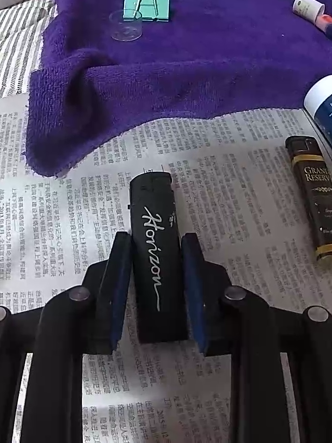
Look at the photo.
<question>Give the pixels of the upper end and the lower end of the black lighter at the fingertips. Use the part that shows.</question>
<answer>[150, 172] and [164, 341]</answer>
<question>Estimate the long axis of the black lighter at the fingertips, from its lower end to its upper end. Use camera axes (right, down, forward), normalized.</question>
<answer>(-0.09, -0.92, 0.37)</answer>
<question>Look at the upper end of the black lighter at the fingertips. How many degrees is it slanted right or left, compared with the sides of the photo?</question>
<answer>Left by 5°.</answer>
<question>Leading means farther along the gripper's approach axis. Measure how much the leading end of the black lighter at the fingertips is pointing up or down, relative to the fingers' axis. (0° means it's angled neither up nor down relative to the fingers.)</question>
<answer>Up by 42°.</answer>
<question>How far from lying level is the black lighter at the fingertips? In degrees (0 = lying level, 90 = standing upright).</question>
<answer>0°.</answer>
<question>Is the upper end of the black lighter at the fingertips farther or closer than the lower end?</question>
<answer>Farther.</answer>
